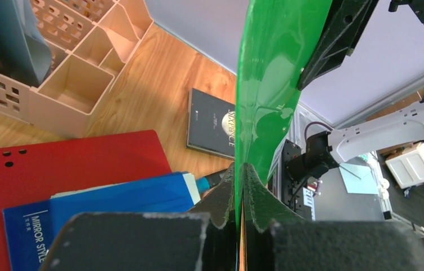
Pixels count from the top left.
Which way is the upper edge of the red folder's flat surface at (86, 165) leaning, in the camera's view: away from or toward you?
away from me
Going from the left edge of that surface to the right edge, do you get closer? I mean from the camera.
no
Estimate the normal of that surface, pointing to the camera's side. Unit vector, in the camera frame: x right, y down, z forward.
x=0.51, y=-0.48, z=-0.71
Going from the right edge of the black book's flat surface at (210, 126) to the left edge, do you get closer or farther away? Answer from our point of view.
closer
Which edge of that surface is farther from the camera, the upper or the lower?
the upper edge
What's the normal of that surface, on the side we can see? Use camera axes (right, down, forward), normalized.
x=0.49, y=-0.43, z=-0.76
